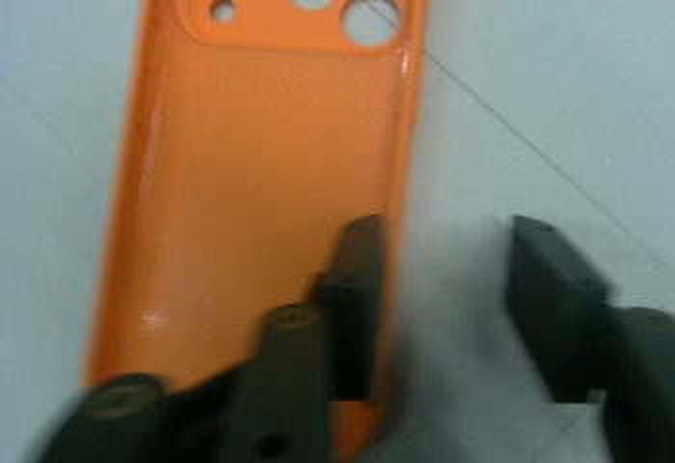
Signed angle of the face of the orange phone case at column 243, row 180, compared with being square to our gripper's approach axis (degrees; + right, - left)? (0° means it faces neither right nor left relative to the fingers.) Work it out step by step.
Normal (right, down, forward): x=-0.23, y=-0.06, z=-0.97
Fingers: x=0.15, y=-0.31, z=0.94
Result: -5
